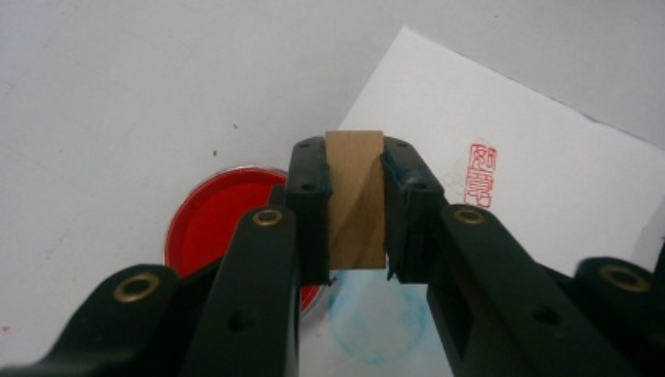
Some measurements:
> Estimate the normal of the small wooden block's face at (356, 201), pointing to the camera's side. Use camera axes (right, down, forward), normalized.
[0.04, 0.01, -1.00]
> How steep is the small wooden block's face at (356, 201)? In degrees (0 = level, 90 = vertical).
14°
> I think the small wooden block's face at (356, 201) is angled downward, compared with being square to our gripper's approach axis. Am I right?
no
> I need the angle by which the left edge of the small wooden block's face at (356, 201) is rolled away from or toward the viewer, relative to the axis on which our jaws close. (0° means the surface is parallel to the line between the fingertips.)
toward by 2°
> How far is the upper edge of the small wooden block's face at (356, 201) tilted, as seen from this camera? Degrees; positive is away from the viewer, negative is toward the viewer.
-3
